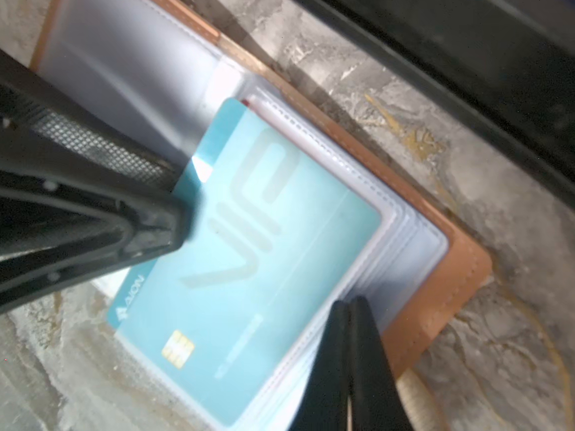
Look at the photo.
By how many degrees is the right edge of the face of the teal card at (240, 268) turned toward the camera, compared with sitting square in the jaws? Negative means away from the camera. 14
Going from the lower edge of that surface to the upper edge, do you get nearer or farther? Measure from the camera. Nearer
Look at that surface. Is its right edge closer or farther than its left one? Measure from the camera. Closer
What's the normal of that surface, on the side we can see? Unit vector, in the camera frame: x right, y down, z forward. [-0.39, 0.32, -0.86]
